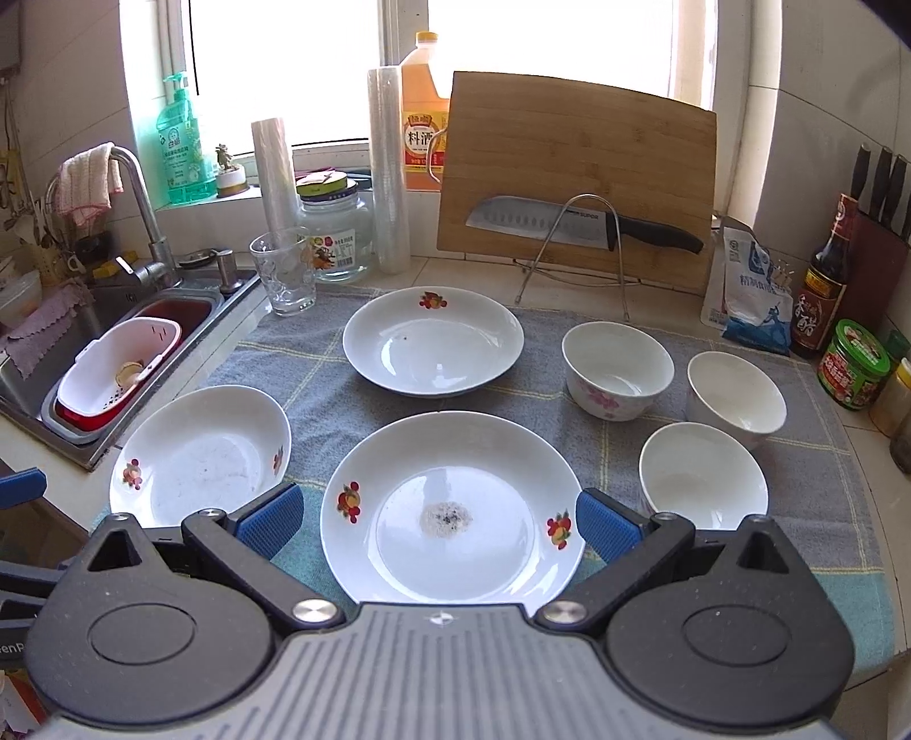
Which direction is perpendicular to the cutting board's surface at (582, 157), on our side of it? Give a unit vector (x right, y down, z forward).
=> x=-0.19, y=0.27, z=-0.94
